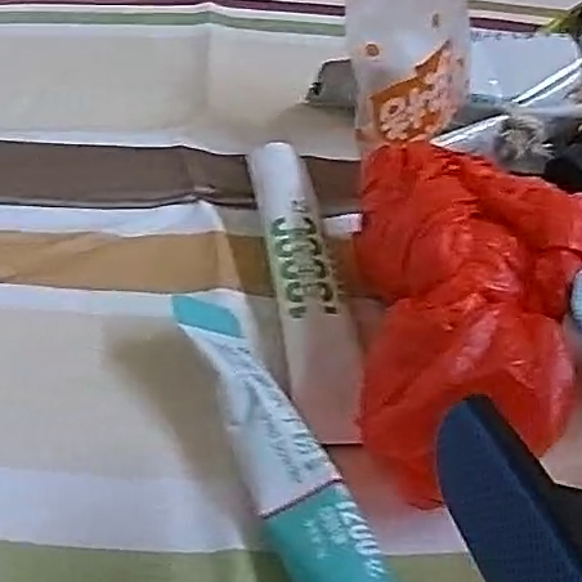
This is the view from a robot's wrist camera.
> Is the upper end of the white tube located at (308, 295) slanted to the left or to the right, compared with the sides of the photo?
To the left
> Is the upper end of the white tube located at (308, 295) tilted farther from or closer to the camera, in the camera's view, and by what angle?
Farther from the camera by 36°
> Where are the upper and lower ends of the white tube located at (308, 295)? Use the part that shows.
(274, 142) and (338, 448)
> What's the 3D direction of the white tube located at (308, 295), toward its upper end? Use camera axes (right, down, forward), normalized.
[-0.16, -0.80, 0.57]
